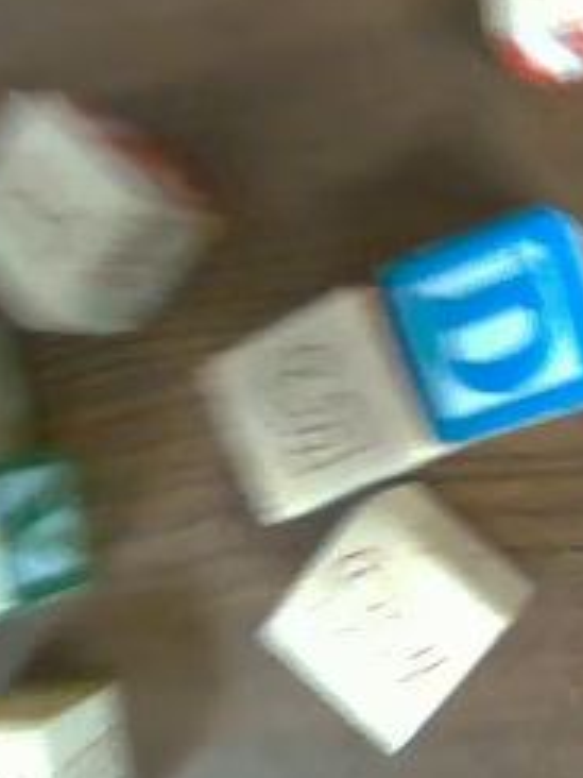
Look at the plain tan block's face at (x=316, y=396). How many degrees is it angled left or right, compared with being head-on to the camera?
20 degrees left
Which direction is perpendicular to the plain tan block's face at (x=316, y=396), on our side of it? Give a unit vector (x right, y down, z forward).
x=-0.37, y=-0.01, z=-0.93
